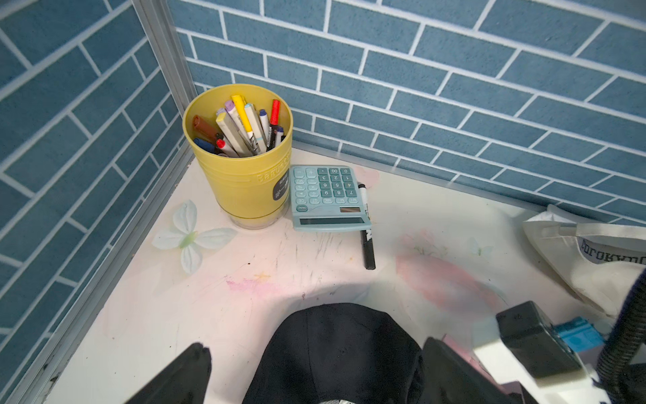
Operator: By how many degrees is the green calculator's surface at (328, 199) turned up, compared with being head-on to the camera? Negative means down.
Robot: 43
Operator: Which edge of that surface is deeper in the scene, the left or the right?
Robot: right
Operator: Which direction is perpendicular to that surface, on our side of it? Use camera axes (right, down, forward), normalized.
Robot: x=0.15, y=-0.66, z=-0.74
